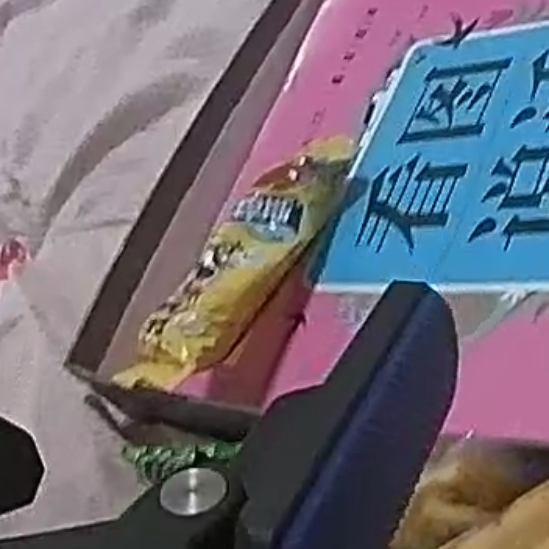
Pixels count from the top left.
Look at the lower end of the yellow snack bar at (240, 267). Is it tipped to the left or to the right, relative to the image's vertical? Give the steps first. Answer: Ends: lower (138, 399); upper (349, 137)
Result: To the left
